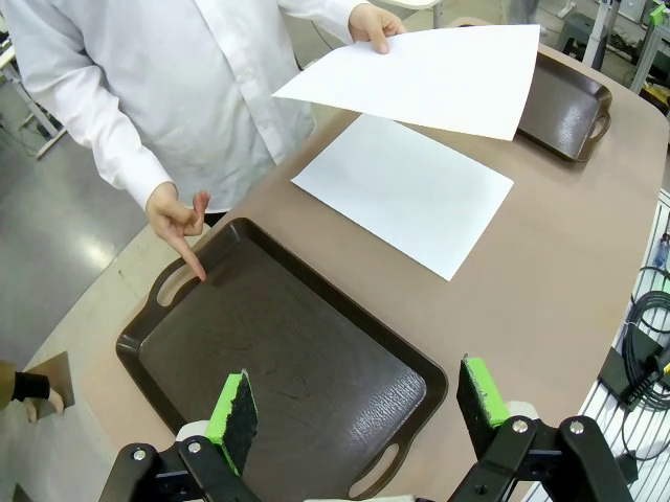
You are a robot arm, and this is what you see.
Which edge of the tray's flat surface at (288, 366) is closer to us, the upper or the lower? lower
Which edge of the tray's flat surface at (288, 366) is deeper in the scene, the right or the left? left
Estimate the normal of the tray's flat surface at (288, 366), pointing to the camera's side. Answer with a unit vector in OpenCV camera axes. x=-0.12, y=-0.47, z=-0.88
